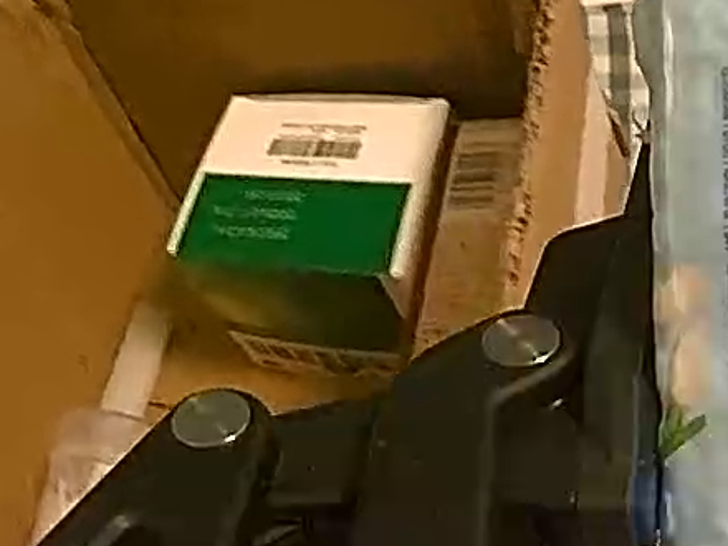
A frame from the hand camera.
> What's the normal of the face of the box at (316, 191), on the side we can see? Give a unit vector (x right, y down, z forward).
[-0.32, -0.52, -0.79]
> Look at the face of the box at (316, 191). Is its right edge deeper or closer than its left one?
Closer.
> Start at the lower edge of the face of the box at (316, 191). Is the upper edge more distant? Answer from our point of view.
Yes.
